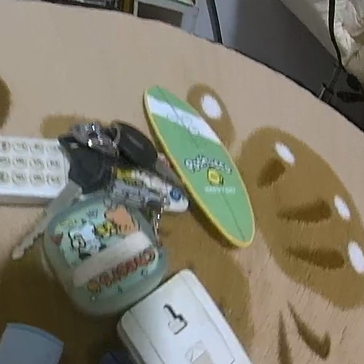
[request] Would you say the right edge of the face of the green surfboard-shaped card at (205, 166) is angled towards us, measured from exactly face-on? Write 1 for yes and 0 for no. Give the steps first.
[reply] Normal (right, down, forward): x=0.39, y=-0.65, z=-0.65
Result: 0
